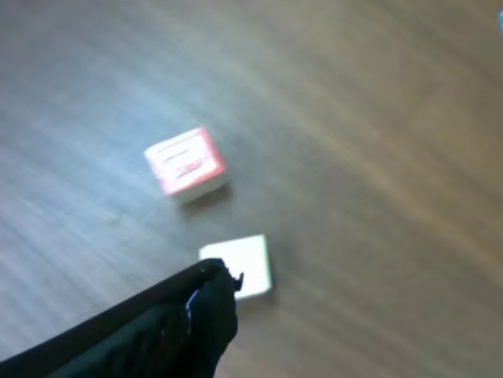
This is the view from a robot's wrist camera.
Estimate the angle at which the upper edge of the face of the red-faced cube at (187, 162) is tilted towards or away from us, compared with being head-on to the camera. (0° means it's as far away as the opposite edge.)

16° away

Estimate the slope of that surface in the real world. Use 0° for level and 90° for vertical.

2°

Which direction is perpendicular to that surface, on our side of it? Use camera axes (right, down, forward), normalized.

[-0.01, -0.22, -0.97]

